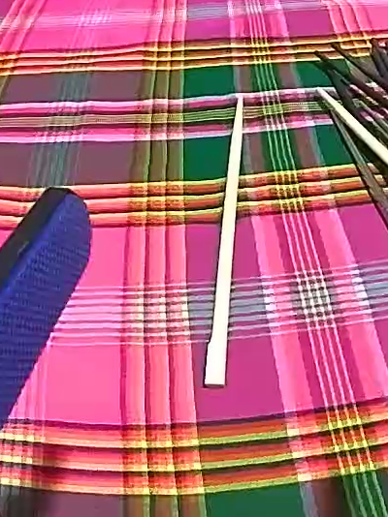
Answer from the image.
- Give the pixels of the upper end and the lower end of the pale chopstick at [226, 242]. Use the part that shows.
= [240, 95] and [216, 387]
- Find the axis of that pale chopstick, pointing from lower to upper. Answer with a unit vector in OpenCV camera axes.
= (0.11, -0.82, 0.56)
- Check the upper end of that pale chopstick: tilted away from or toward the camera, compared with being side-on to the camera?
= away from the camera
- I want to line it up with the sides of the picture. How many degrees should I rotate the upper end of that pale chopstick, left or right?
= turn it 5 deg left
